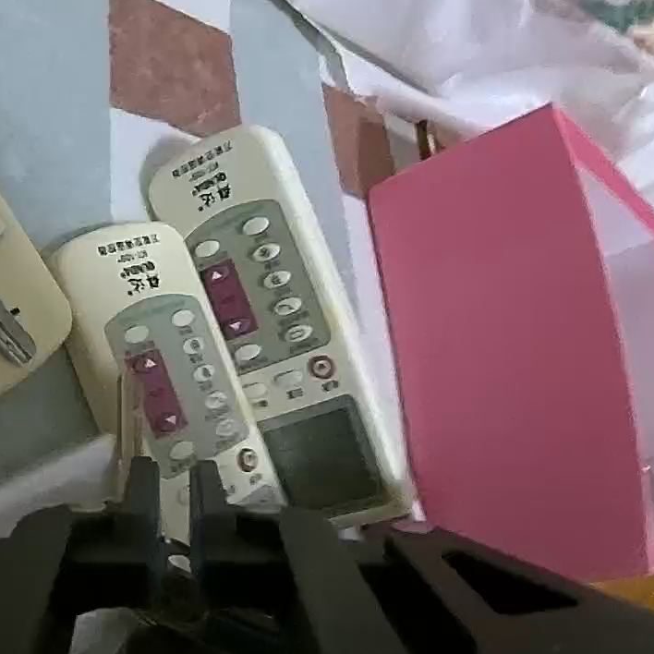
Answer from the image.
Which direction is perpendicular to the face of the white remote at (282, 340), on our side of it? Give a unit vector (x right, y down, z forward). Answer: (-0.25, 0.14, -0.96)
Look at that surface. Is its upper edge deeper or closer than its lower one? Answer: closer
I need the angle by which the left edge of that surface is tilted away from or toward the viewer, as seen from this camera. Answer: 19° away
